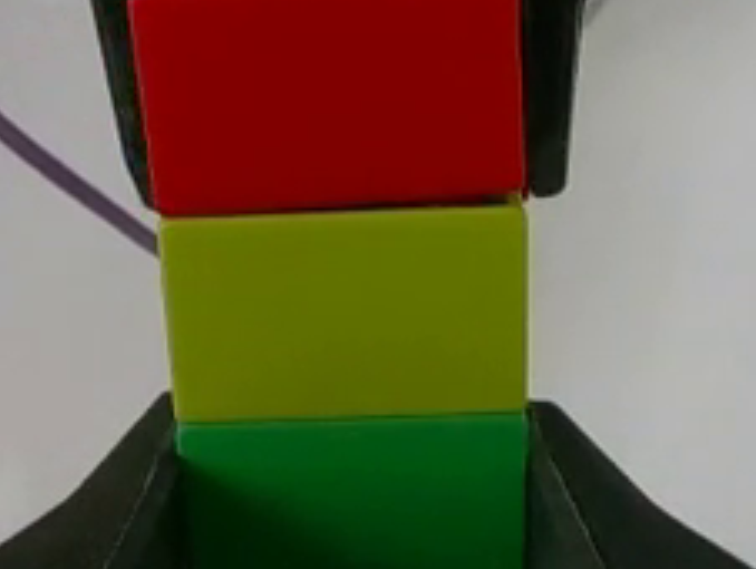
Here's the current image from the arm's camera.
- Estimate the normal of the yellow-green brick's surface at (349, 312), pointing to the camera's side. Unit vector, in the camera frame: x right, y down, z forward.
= x=0.00, y=0.35, z=-0.94
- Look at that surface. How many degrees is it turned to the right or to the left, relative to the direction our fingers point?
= 0°
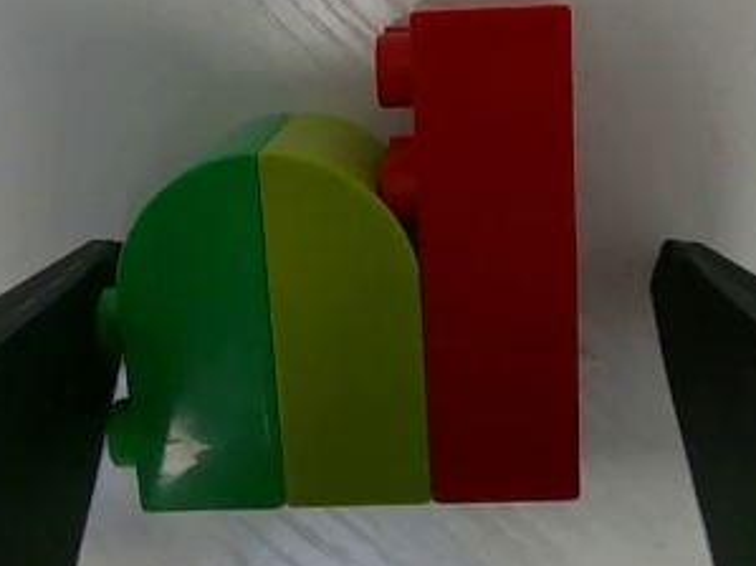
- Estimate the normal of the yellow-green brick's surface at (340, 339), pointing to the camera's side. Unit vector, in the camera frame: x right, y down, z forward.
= x=-0.07, y=0.31, z=-0.95
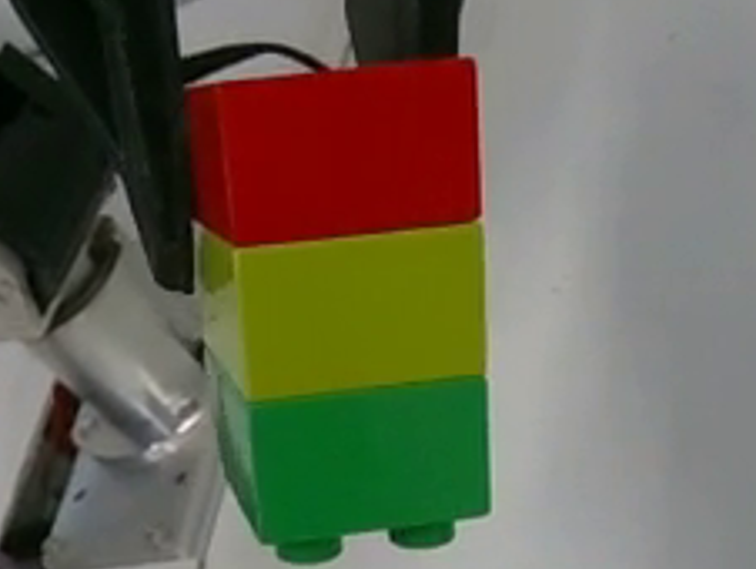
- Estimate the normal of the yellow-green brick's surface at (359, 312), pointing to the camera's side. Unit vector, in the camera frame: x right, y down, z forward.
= x=0.22, y=0.13, z=-0.97
